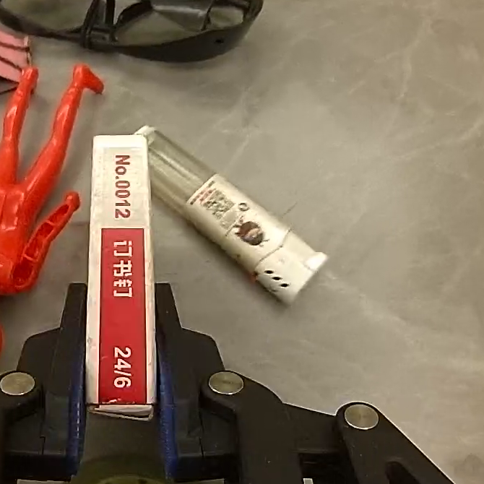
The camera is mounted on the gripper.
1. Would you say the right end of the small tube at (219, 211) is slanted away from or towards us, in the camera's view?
towards us
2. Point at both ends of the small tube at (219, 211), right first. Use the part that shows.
(305, 286) and (131, 138)
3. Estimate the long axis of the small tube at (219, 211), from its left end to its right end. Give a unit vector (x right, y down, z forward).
x=0.72, y=0.63, z=-0.28
